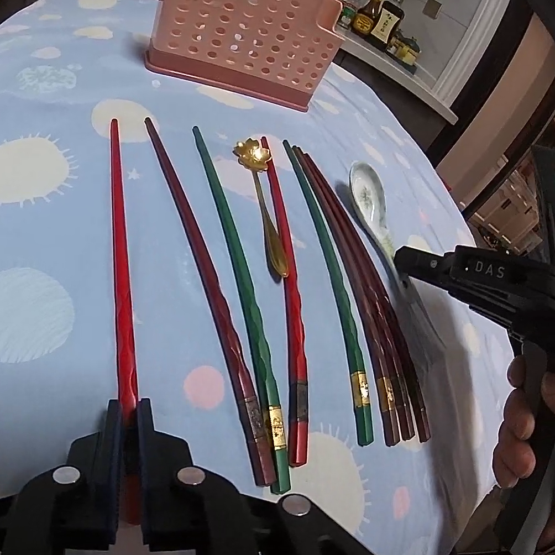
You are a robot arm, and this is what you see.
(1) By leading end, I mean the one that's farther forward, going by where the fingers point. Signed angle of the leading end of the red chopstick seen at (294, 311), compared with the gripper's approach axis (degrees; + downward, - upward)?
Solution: -49
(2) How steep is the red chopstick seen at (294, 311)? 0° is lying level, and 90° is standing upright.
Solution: 0 degrees
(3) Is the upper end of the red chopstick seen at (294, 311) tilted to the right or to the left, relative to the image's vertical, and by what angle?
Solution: left by 5 degrees
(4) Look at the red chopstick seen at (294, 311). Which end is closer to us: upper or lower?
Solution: lower
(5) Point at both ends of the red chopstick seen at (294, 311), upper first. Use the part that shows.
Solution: (269, 159) and (296, 466)
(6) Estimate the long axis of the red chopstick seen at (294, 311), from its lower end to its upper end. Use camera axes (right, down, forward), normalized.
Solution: (-0.07, -0.83, 0.56)
